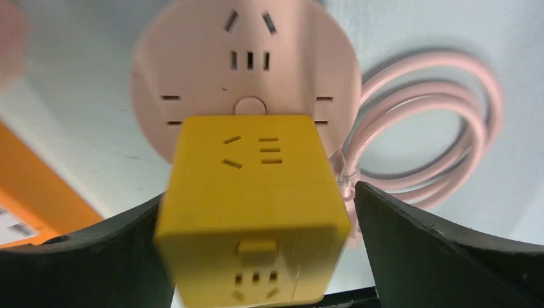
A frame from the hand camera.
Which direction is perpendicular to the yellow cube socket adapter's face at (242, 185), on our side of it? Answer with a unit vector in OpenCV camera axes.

x=0.04, y=-0.73, z=-0.68

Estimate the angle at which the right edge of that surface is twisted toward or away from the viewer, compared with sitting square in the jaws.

Away by 3°

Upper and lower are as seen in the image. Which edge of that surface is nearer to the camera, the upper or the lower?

Lower

